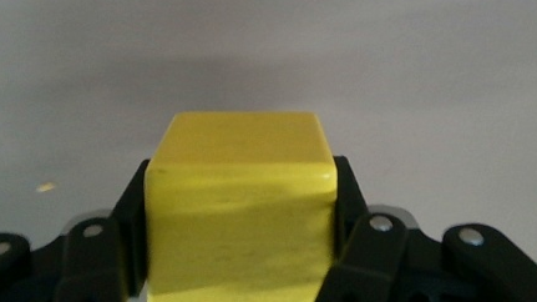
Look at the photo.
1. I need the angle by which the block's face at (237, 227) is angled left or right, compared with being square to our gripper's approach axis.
3° right
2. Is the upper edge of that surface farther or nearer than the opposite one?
nearer
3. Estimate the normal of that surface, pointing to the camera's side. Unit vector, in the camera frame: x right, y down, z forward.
x=0.04, y=0.39, z=-0.92
